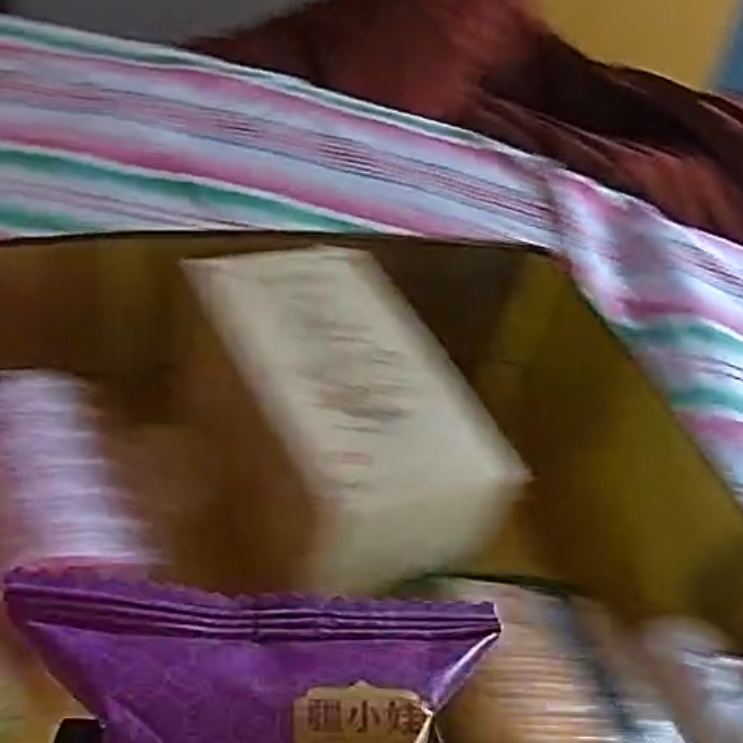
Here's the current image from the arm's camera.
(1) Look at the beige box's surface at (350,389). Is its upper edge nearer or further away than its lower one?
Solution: further away
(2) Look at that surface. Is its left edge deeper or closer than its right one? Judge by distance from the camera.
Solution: closer
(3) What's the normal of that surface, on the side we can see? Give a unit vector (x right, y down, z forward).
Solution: x=0.24, y=-0.73, z=-0.64
